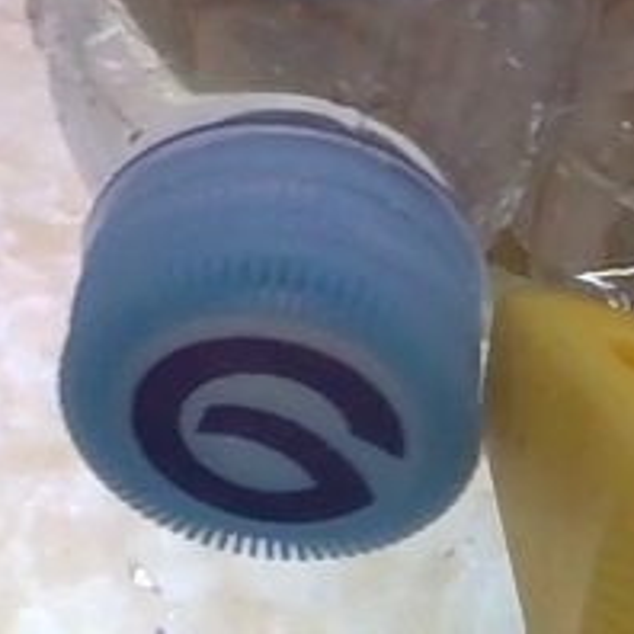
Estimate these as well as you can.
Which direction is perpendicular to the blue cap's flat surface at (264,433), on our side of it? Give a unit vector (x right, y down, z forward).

(-0.06, 0.72, -0.69)

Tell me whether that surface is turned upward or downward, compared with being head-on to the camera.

downward

